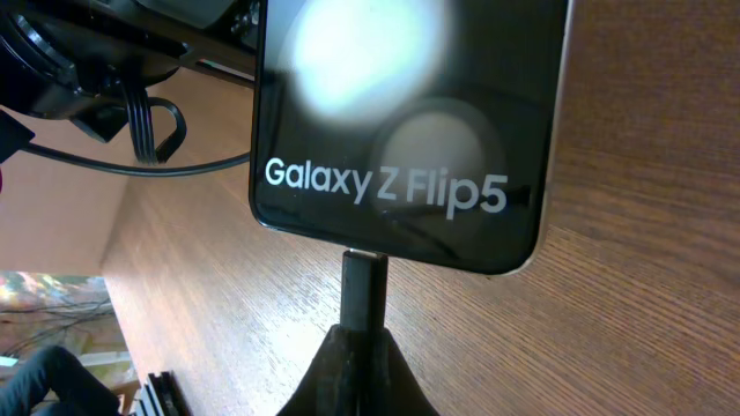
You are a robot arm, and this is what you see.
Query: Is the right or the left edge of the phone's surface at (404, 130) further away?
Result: left
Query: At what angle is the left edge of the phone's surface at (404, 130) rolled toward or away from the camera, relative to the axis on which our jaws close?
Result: 27° away
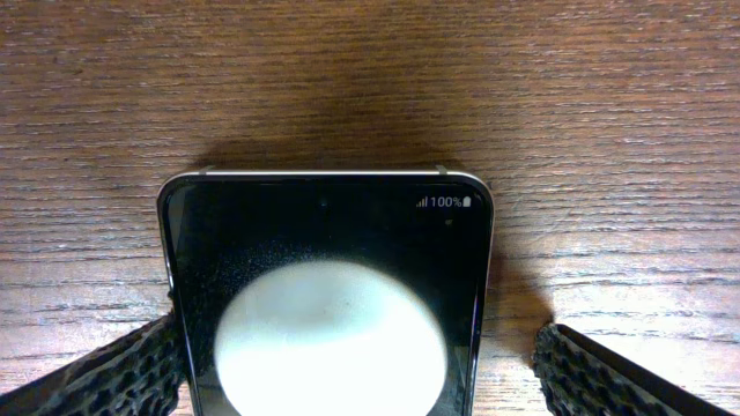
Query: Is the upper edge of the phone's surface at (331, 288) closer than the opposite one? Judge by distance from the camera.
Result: yep
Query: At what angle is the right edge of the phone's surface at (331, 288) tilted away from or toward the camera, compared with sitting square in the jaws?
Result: 1° away
